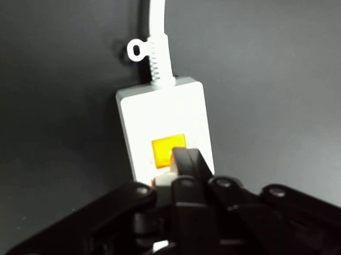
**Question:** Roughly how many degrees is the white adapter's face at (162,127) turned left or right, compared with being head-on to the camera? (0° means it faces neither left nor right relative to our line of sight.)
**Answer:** 11 degrees right

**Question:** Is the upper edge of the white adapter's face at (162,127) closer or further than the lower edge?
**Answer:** closer

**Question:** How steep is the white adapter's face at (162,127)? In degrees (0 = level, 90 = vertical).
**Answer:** 4 degrees

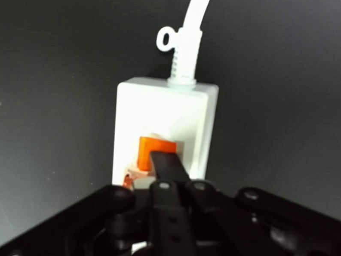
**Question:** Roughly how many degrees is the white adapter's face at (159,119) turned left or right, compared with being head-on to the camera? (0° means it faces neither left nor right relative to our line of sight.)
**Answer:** 8 degrees left

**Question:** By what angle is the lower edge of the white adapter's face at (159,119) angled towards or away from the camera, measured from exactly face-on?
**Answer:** 14 degrees away

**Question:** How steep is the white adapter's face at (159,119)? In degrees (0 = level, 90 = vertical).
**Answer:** 10 degrees

